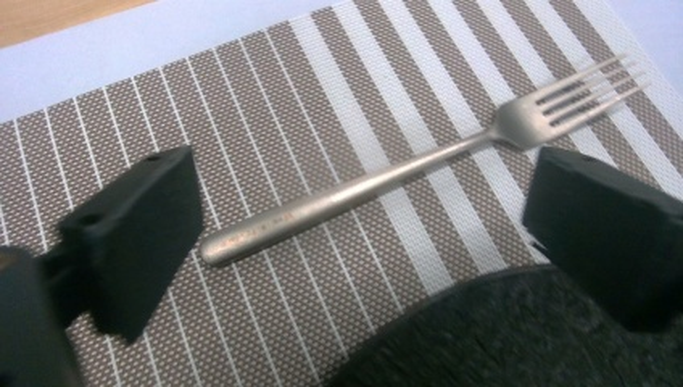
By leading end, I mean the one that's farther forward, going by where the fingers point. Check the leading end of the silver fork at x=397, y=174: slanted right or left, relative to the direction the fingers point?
right
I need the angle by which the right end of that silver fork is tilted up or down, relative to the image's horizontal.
up by 23 degrees
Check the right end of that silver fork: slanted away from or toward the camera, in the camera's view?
away from the camera
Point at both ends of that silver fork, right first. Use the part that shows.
x=639, y=73 and x=202, y=255
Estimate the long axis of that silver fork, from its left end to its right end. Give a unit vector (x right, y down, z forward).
(0.91, -0.38, 0.15)
